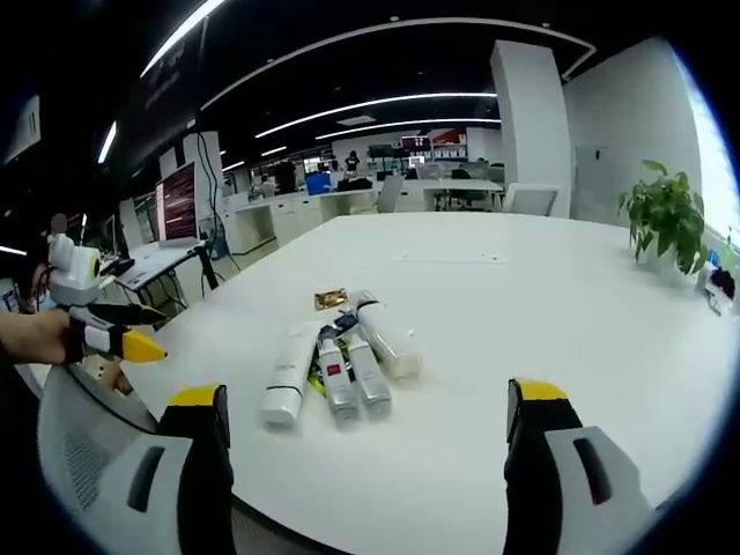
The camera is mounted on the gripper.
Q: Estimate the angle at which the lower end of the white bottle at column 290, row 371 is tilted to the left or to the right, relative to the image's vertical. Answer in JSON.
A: {"direction": "left", "degrees": 16}
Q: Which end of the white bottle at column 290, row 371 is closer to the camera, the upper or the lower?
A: The lower end.
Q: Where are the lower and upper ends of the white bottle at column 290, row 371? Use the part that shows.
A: column 276, row 424 and column 307, row 318
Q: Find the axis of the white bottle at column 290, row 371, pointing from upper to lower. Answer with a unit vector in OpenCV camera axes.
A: [0.06, 0.35, -0.93]
